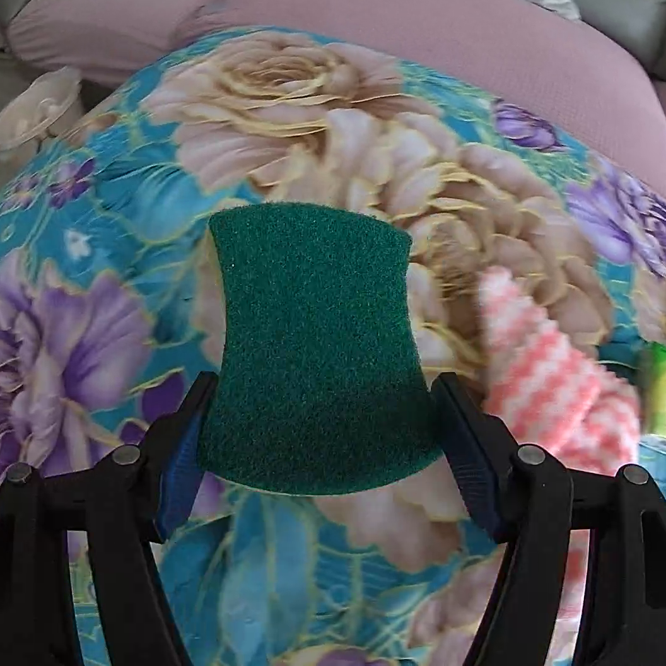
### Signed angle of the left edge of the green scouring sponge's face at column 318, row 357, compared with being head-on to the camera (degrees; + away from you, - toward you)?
-7

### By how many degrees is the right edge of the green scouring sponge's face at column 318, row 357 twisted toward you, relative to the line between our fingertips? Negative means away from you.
-6

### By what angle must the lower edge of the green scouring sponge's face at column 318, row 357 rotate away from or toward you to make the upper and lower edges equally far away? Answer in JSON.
{"turn": "away", "degrees": 21}

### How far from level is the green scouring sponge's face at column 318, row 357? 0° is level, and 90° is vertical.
7°

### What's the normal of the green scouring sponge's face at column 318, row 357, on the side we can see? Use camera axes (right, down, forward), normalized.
(0.14, -0.42, -0.90)

